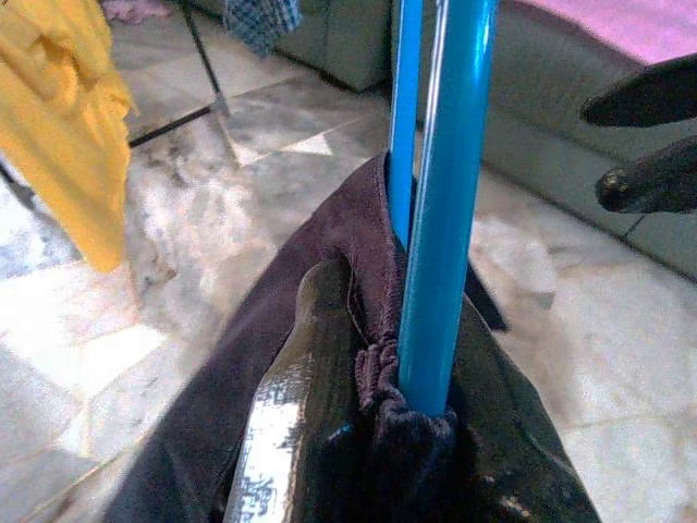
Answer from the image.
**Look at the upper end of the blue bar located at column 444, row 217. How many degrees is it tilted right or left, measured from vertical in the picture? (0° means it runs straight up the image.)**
7° right

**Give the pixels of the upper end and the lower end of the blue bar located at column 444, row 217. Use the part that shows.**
column 470, row 0 and column 420, row 413

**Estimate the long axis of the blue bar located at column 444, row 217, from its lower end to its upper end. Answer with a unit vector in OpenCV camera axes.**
(0.13, -0.99, 0.03)

